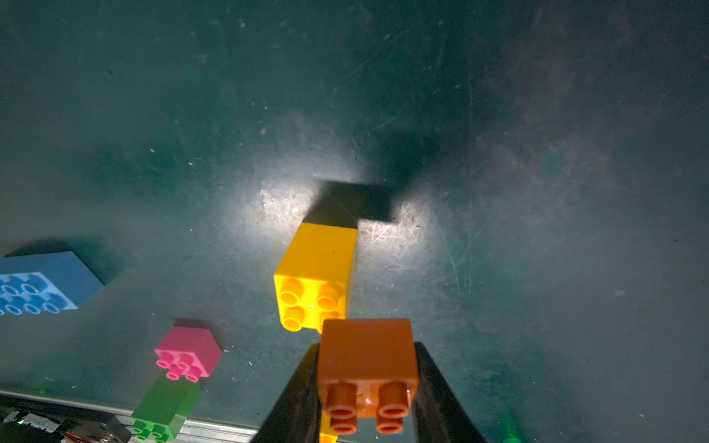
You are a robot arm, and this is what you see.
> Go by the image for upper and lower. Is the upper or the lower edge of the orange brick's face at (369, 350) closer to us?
the lower edge
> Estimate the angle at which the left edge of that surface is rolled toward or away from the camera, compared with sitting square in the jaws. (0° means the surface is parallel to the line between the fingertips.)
toward the camera by 3 degrees
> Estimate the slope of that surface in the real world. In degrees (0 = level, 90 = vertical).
81 degrees
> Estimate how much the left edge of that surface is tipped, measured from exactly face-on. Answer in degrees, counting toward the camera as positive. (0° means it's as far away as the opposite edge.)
6
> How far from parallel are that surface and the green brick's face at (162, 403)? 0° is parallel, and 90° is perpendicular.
13 degrees
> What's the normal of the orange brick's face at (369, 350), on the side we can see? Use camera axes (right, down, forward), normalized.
x=0.05, y=-0.75, z=-0.66
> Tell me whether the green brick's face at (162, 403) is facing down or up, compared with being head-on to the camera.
up
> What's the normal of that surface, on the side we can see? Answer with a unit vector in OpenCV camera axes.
x=0.20, y=-0.84, z=-0.51
